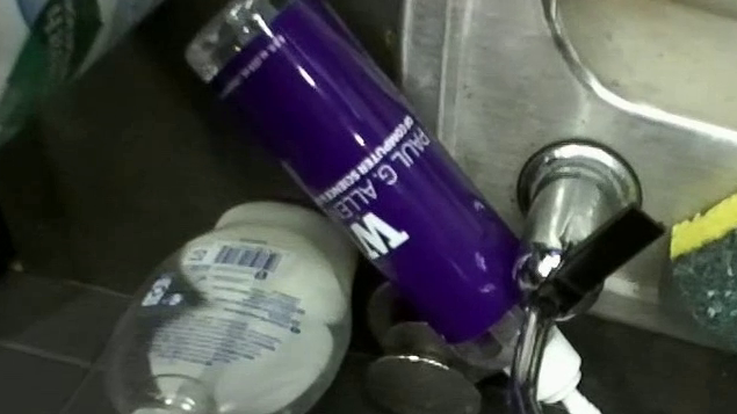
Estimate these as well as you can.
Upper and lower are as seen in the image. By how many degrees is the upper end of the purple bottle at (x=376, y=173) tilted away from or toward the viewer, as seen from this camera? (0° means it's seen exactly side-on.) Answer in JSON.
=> {"direction": "toward", "degrees": 8}
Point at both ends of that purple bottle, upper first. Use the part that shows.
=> (x=228, y=5) and (x=503, y=318)
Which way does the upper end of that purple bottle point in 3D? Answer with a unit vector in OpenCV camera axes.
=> [-0.66, -0.73, -0.15]
